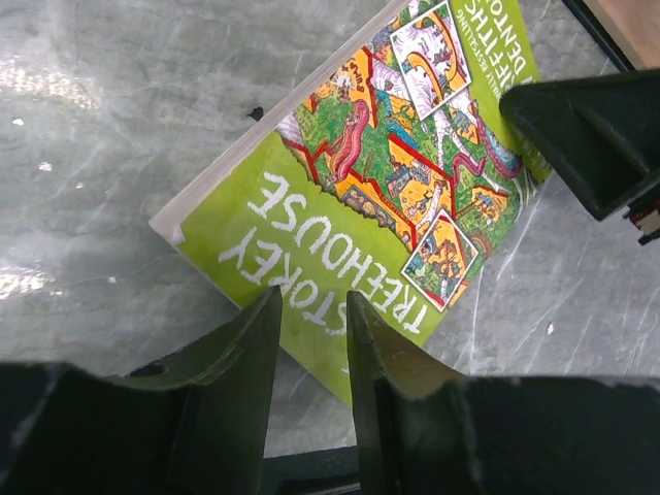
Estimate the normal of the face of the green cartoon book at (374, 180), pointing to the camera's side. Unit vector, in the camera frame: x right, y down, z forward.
[0.53, 0.17, -0.83]
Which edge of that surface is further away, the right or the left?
The right edge
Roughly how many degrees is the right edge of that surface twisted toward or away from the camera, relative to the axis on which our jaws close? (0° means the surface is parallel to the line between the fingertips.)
Away from the camera by 32 degrees
